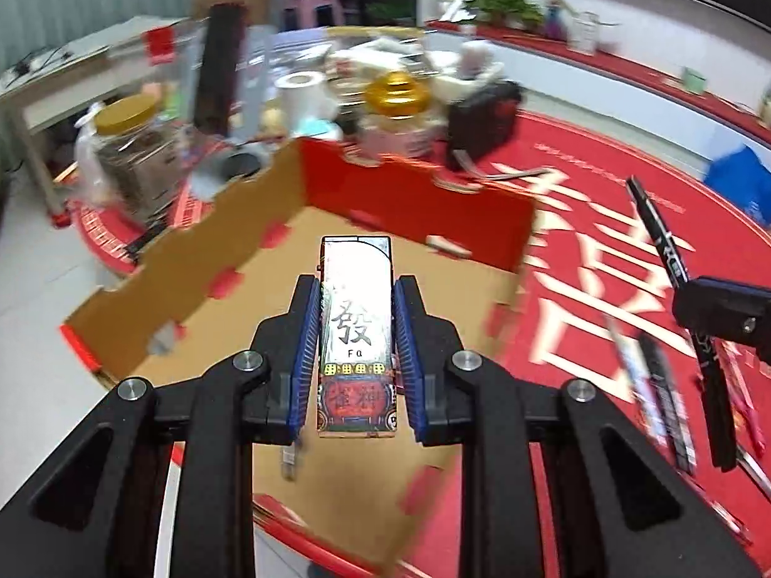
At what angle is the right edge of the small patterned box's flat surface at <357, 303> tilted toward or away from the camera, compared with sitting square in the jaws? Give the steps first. Normal (right, down, forward): (0.04, -0.40, -0.92)
Line between the fingertips: (1.00, -0.01, 0.09)
Result: 2° toward
